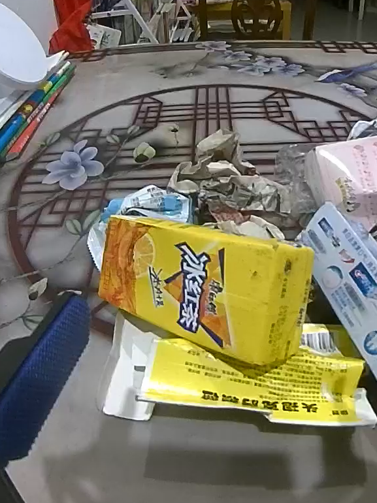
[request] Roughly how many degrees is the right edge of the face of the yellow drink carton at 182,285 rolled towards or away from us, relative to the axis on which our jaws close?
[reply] 38° towards us.
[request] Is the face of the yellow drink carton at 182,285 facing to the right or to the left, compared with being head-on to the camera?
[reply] To the left.
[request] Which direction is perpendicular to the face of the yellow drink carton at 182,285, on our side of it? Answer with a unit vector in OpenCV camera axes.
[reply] [-0.73, -0.04, -0.68]
